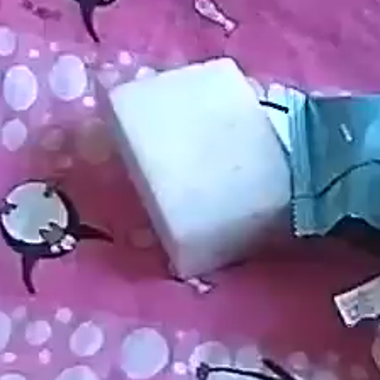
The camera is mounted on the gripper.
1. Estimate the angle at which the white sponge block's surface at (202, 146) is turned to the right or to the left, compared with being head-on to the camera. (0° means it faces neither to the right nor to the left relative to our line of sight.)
4 degrees to the left
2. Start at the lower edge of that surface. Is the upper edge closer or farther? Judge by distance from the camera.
Farther
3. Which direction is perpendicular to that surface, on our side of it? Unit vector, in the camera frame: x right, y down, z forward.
[-0.06, -0.66, -0.75]
